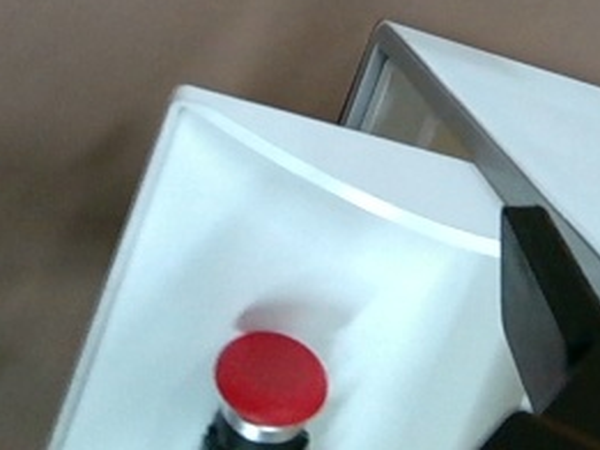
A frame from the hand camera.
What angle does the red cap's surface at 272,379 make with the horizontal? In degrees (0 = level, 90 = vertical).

65°.

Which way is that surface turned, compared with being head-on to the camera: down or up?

Up.

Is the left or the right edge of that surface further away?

Right.

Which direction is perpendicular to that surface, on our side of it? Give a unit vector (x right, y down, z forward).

(0.25, -0.54, -0.80)

